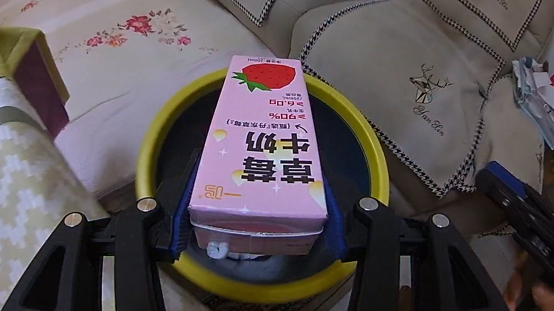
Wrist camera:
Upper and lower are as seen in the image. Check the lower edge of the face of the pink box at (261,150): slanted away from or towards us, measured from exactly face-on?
towards
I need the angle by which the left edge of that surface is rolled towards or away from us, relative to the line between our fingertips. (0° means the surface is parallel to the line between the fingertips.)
towards by 3°
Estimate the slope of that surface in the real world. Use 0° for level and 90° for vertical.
16°
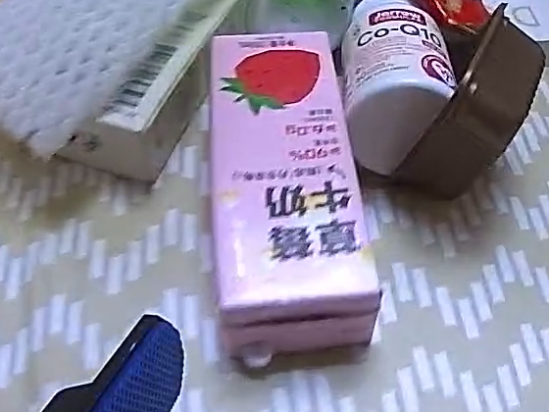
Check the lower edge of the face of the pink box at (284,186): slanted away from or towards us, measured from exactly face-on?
towards
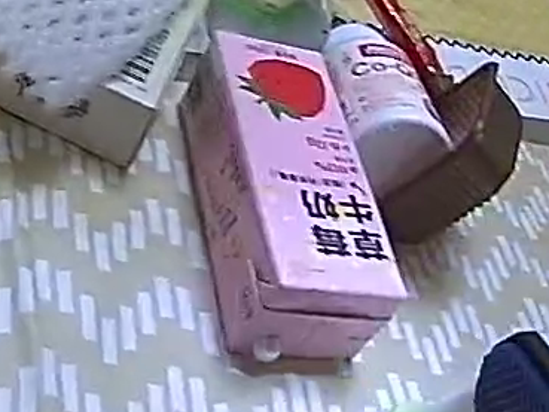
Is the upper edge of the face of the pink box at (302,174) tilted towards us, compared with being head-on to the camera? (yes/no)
no
